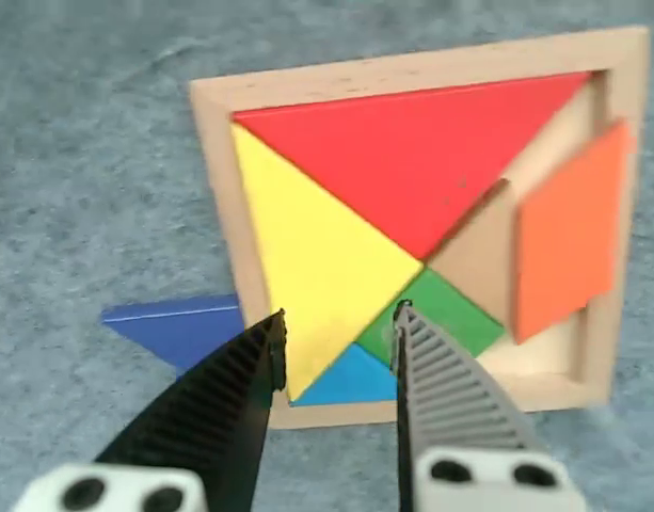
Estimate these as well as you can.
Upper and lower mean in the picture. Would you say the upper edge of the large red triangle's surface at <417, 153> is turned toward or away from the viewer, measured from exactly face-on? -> Toward
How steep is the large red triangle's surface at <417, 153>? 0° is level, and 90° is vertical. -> 1 deg
